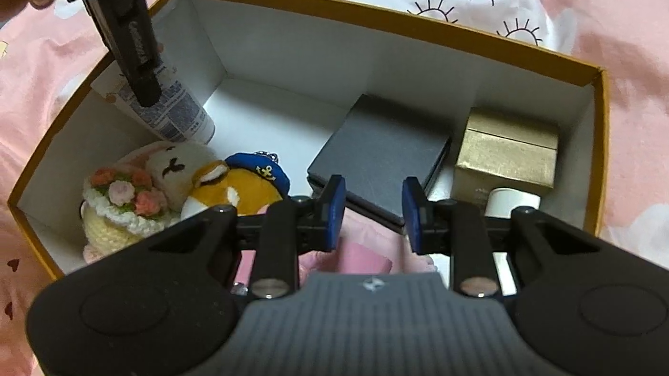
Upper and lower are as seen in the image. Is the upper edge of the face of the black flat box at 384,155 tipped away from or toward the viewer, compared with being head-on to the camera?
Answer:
away
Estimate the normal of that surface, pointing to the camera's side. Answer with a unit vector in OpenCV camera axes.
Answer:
(-0.16, -0.41, -0.90)
